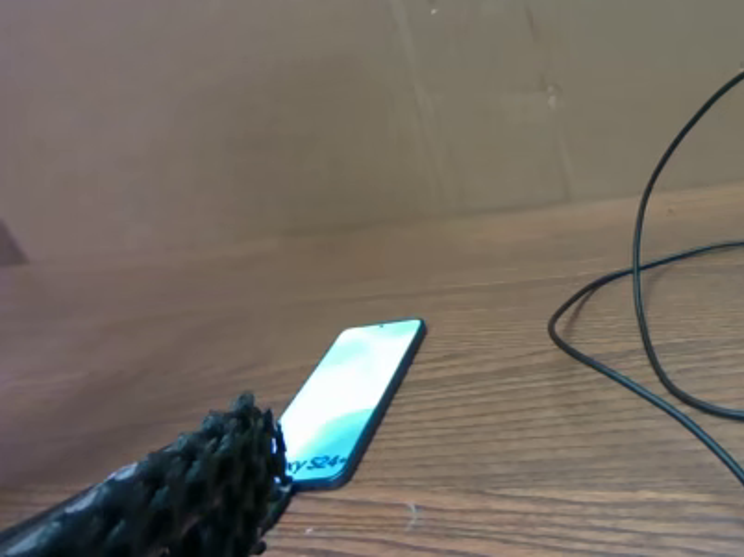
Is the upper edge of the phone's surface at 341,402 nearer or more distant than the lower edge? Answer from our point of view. More distant
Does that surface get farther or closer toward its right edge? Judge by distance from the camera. Closer
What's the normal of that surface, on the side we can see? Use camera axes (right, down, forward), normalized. (-0.37, -0.84, -0.40)
